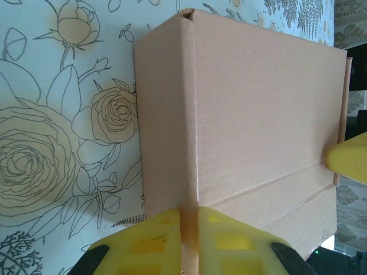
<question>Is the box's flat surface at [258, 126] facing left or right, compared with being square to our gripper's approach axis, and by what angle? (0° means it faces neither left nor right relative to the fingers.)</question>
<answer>Right by 38 degrees.</answer>
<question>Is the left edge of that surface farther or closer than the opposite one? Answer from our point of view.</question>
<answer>Closer.</answer>
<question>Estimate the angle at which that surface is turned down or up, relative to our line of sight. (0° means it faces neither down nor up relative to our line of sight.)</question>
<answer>Down by 7 degrees.</answer>
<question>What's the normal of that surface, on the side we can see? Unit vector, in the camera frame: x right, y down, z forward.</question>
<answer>x=0.59, y=0.10, z=-0.80</answer>
